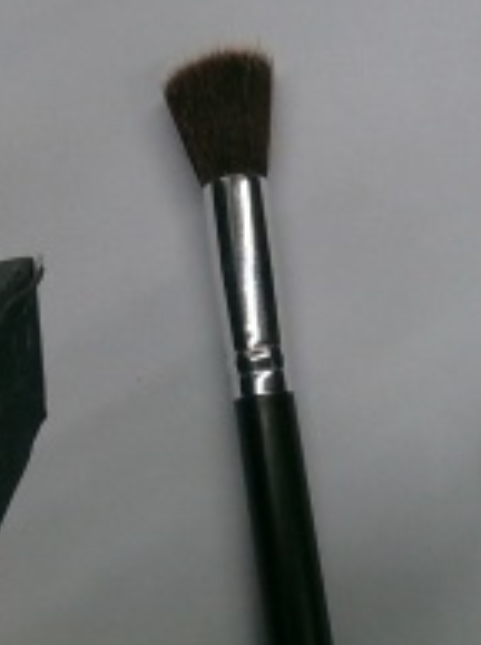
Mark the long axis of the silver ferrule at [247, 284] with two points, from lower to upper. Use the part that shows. [263, 395] and [230, 175]
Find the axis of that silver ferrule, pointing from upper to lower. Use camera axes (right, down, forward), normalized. [0.14, 0.97, -0.22]
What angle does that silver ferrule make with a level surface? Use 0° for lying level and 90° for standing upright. 1°
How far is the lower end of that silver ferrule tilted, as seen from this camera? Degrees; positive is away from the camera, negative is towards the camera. -16
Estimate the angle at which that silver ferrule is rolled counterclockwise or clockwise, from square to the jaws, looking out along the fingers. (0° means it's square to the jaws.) counterclockwise by 9°
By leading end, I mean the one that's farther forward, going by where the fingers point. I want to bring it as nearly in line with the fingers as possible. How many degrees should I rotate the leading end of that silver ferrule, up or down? turn it down by 55°
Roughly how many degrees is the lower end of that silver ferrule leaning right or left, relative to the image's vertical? right by 8°
